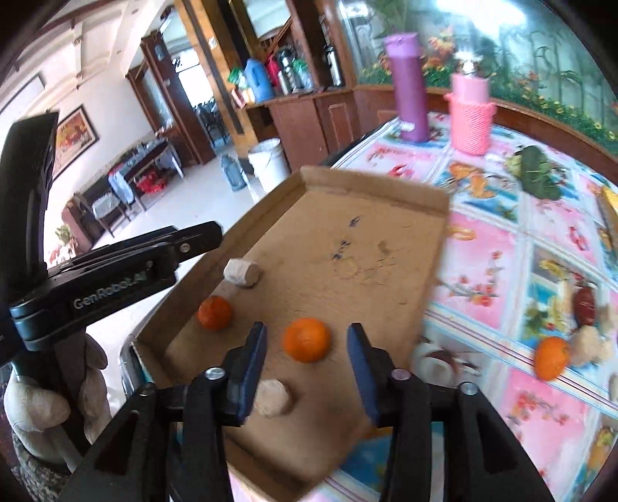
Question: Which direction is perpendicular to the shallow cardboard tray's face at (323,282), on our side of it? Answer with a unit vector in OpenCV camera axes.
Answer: (-0.25, -0.68, -0.69)

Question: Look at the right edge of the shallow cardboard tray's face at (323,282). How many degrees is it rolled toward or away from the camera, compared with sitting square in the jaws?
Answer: 15° toward

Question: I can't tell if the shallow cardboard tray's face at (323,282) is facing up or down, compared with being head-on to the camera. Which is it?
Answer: Up

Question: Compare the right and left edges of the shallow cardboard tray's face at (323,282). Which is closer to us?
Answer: Right

